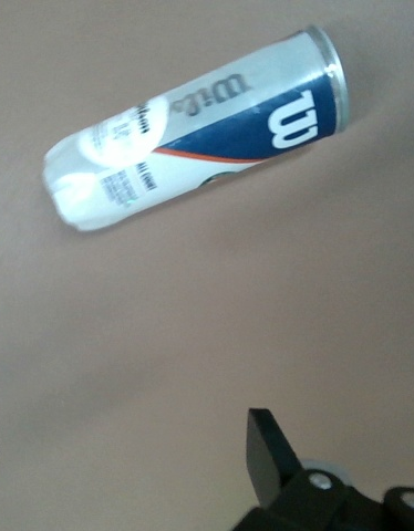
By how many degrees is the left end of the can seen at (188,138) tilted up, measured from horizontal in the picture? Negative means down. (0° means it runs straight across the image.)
-26
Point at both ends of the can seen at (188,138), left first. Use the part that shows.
(54,203) and (341,65)
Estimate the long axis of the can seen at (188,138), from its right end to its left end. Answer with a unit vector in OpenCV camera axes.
x=-0.92, y=0.38, z=0.09
